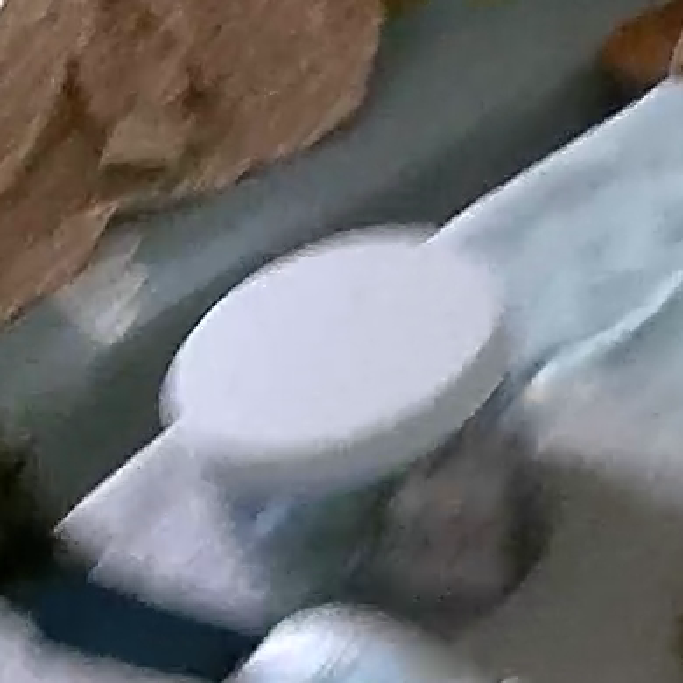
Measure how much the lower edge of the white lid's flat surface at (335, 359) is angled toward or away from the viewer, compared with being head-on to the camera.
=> toward by 57 deg
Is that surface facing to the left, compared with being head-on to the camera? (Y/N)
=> Y
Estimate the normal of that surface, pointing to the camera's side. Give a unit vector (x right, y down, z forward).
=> x=-0.28, y=-0.81, z=-0.52
